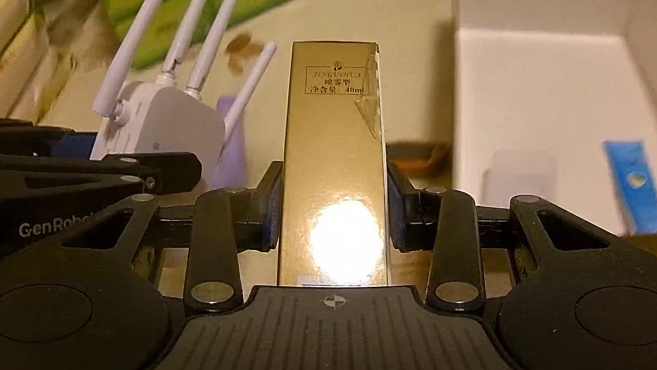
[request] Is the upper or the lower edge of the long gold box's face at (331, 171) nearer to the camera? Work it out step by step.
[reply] Normal (right, down, forward): (0.00, -0.34, -0.94)
Result: lower
